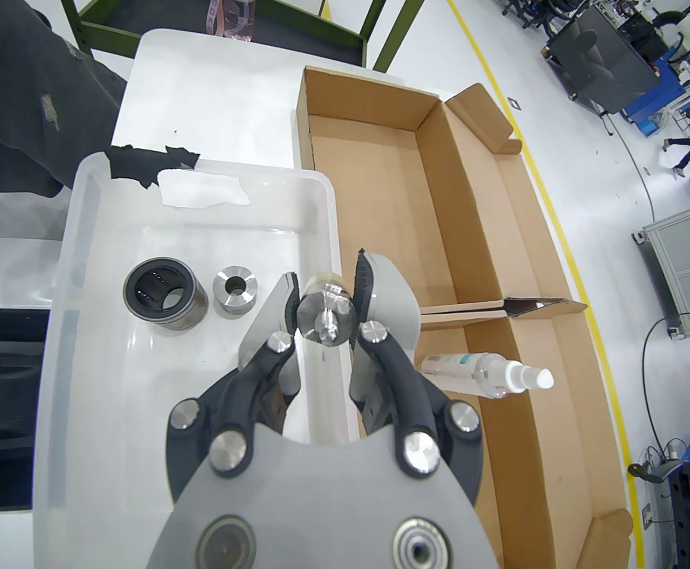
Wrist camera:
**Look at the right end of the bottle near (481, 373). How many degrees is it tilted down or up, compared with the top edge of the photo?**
9° down.

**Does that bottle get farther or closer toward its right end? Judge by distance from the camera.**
Closer.

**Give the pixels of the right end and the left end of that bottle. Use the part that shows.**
(553, 384) and (419, 363)

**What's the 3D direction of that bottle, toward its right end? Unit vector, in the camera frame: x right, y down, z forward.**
(0.46, -0.14, -0.87)

